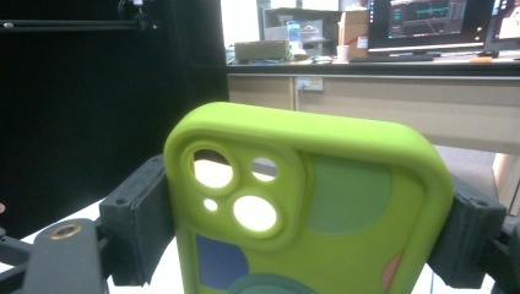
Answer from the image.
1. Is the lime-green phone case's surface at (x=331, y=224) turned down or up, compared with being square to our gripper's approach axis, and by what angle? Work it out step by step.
Normal (right, down, forward): [-0.19, 0.35, -0.92]
Fingers: [-0.01, -0.31, 0.95]
Result: 3 deg down
